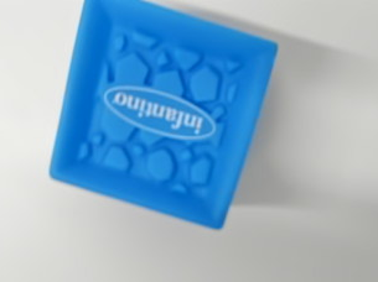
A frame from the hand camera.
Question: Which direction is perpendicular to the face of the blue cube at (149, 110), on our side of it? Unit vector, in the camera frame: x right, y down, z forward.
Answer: x=-0.05, y=0.07, z=-1.00

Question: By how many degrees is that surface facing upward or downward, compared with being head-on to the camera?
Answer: Downward by 2 deg.

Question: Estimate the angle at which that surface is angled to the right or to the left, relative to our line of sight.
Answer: To the left by 6 deg.

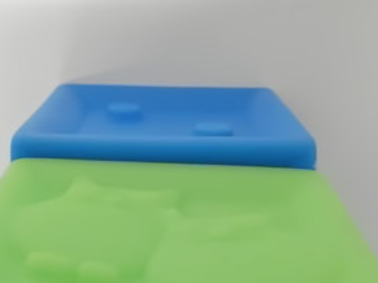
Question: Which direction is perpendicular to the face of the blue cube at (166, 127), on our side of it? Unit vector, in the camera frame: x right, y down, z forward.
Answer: x=0.02, y=-0.96, z=-0.26

